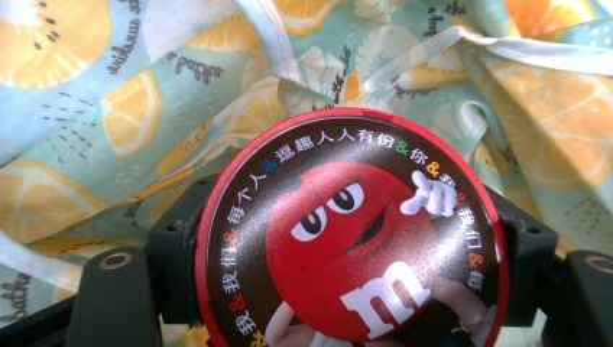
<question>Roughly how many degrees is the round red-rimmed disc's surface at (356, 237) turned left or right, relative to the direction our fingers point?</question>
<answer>right by 1 deg</answer>
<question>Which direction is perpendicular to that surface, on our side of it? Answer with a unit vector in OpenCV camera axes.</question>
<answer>x=0.01, y=-0.12, z=-0.99</answer>
